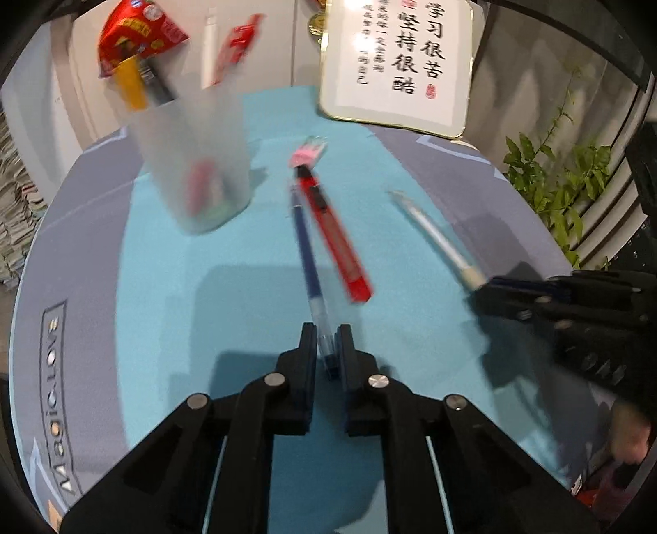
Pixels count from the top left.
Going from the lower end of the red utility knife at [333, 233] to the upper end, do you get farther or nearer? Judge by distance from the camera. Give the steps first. Ends: upper [299, 165]; lower [366, 301]
Axis, lower to upper (right, down, forward): x=-0.36, y=-0.82, z=0.45
Result: farther
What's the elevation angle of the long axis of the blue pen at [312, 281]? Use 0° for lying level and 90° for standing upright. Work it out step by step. Ends: upper [292, 185]; lower [334, 377]
Axis, lower to upper (right, down, forward): x=-0.21, y=-0.83, z=0.52
Up: x=0.09, y=-0.53, z=-0.84
Result: 1°
